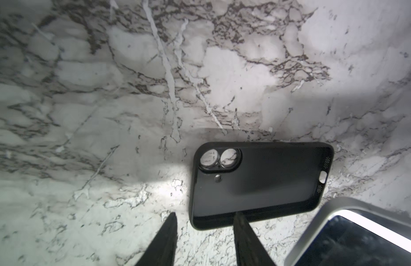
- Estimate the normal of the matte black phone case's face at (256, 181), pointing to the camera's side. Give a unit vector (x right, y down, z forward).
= [0.27, 0.25, -0.93]
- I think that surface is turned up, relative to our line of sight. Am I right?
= no
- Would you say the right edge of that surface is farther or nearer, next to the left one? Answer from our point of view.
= farther
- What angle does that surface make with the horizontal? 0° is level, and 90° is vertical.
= 2°
